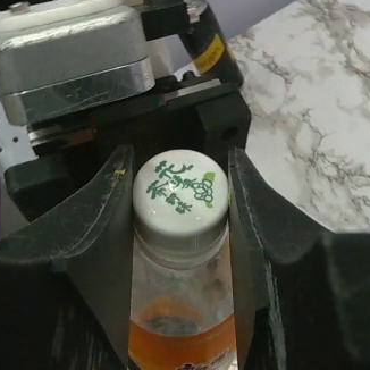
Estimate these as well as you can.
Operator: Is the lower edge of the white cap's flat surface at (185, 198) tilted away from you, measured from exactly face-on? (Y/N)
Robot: N
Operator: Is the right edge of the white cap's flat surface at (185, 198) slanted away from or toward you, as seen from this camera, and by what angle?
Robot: 0°
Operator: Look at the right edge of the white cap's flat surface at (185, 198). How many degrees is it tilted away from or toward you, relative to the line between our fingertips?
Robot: Away from me by 3°
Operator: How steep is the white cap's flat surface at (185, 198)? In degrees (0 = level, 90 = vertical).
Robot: 28°
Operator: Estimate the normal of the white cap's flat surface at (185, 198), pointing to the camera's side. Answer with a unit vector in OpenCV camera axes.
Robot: [0.00, -0.47, -0.88]
